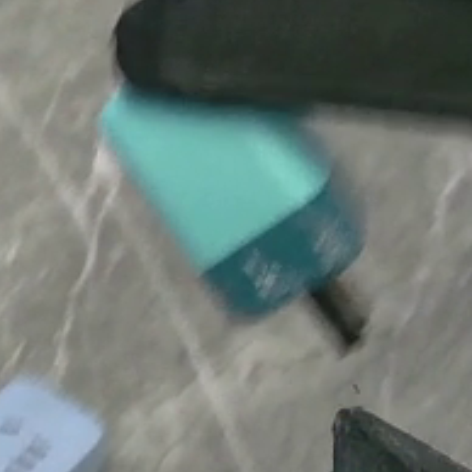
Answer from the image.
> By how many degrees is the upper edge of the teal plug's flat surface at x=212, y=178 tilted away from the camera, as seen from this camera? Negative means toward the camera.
-5
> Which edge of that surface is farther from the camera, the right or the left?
Left.
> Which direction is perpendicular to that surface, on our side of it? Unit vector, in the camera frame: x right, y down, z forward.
(-0.19, 0.14, -0.97)
